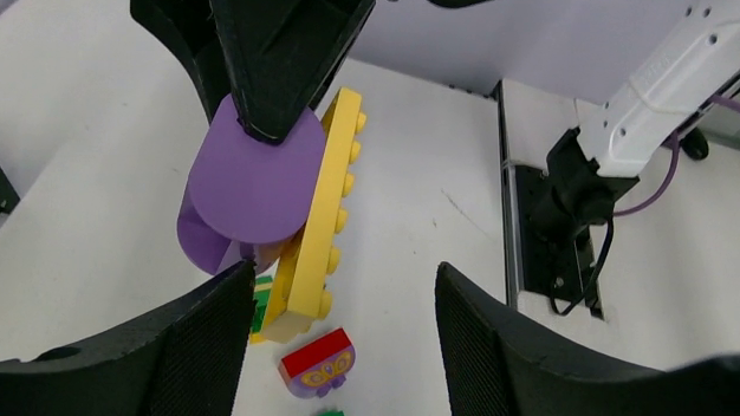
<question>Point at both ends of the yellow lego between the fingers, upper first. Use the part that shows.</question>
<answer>(356, 91) and (287, 344)</answer>
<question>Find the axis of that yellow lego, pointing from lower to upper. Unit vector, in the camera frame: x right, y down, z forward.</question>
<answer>[0.18, -0.83, 0.52]</answer>
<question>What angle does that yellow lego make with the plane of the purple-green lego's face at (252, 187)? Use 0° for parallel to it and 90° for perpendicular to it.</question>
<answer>1 degree</answer>
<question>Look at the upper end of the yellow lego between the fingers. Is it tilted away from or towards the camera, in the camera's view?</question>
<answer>away</answer>
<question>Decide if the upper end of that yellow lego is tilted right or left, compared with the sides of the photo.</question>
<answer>right</answer>
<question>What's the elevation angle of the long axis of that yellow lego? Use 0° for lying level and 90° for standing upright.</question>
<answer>6 degrees</answer>
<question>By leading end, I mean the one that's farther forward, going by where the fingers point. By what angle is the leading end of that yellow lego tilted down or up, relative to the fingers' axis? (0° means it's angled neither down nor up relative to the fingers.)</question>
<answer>8 degrees up</answer>
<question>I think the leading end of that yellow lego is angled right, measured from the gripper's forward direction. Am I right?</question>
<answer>yep</answer>
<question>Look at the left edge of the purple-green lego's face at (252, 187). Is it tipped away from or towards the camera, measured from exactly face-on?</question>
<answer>towards</answer>
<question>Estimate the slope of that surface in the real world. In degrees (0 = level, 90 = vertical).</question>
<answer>13 degrees</answer>
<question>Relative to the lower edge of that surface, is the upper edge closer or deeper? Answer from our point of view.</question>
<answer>deeper</answer>
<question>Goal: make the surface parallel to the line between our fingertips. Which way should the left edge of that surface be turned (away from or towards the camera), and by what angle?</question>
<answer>turn it 24 degrees away from the camera</answer>
